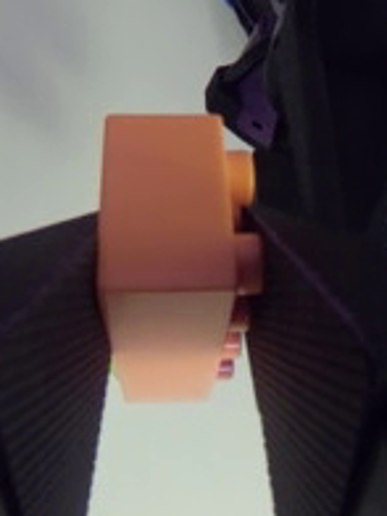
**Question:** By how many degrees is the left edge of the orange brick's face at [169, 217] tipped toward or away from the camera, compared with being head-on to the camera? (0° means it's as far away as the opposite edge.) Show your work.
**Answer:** Normal (right, down, forward): (0.04, -0.32, -0.95)
Result: 0°

